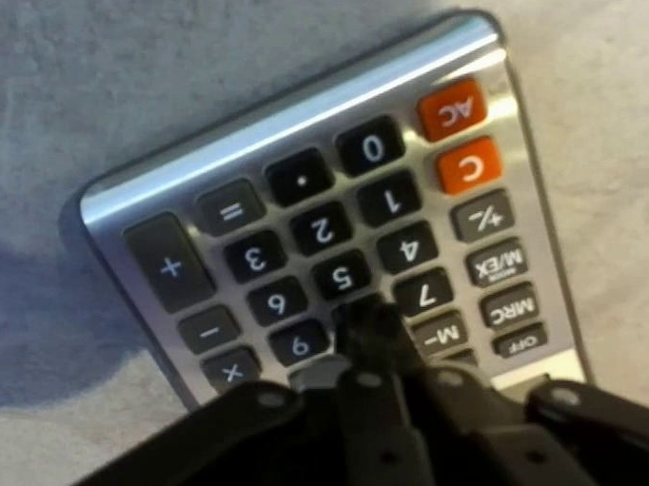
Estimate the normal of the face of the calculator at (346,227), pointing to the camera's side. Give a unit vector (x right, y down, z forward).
x=0.17, y=0.45, z=-0.88
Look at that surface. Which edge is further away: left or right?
the right edge
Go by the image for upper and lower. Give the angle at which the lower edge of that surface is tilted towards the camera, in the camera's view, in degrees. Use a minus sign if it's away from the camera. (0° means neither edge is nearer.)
-26
